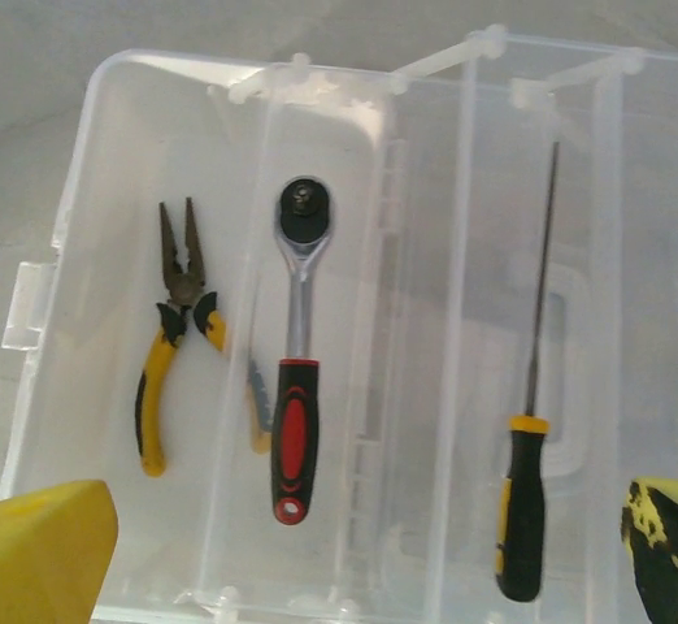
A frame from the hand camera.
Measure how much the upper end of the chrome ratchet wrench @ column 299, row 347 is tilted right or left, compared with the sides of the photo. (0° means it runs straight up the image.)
Right by 2 degrees
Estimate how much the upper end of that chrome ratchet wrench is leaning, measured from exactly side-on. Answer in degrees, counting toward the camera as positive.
-11
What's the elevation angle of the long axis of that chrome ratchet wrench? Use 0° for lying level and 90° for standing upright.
3 degrees
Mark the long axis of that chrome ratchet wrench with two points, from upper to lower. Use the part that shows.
column 305, row 177 and column 293, row 524
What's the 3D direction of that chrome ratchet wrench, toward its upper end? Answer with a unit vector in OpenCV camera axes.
[0.02, -0.97, 0.24]
